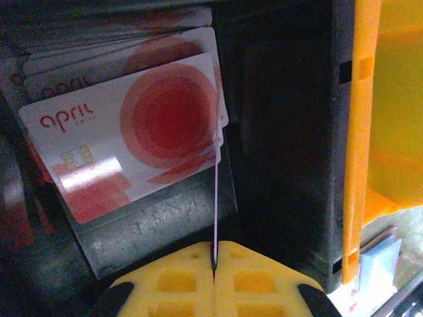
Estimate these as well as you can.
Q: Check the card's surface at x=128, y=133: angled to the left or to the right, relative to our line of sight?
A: right
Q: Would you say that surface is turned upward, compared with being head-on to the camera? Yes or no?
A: no
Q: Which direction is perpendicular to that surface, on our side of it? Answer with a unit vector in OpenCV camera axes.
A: (0.48, 0.29, -0.83)
